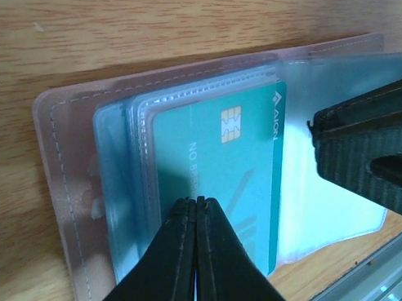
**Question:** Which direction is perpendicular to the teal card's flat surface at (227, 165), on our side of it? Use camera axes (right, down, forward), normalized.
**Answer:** [0.60, 0.34, -0.72]

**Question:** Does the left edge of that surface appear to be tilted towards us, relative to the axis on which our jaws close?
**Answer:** Yes

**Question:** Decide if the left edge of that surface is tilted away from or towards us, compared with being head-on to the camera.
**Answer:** Towards

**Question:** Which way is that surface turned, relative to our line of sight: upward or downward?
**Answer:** Down

